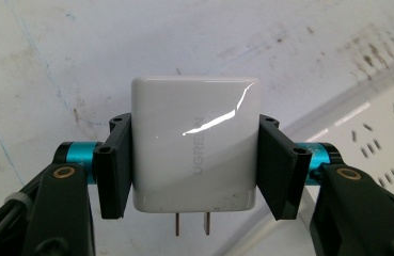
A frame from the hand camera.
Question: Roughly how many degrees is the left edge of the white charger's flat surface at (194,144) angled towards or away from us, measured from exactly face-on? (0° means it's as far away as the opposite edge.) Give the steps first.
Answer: Normal (right, down, forward): [0.15, 0.08, -0.99]
Result: Towards us by 8 degrees

